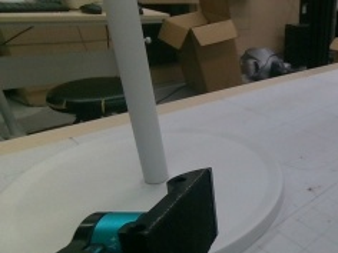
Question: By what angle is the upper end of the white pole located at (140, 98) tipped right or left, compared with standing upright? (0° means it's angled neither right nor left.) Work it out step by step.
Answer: Ends: upper (119, 0); lower (157, 183)
Axis, lower to upper (right, down, forward): (-0.12, -0.92, -0.36)
Up: (-0.14, -0.92, -0.38)
Result: Right by 1 degree

